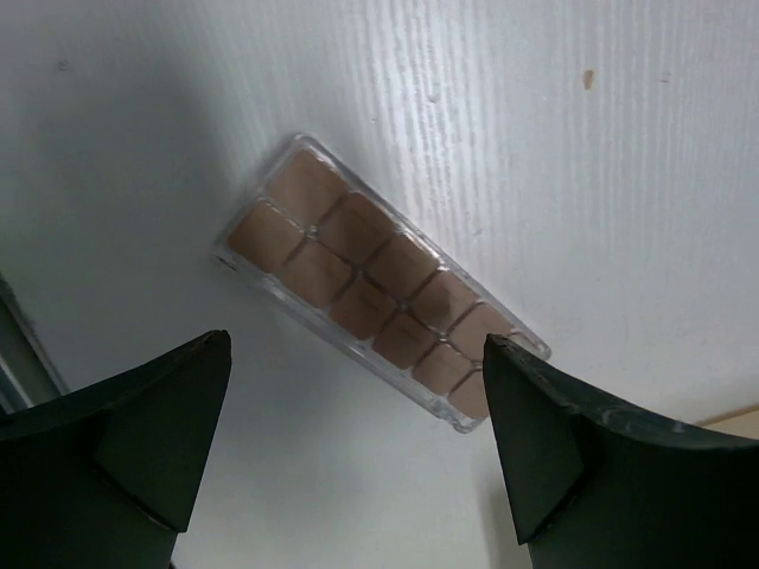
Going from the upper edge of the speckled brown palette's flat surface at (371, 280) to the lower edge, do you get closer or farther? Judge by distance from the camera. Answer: Farther.
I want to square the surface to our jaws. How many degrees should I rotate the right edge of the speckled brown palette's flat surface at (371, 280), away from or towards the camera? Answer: Turn it 10 degrees towards the camera.
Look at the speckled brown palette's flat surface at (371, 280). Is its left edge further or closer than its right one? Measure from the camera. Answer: Closer.
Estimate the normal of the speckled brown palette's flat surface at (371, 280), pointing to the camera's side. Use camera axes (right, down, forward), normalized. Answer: x=0.18, y=0.37, z=-0.91
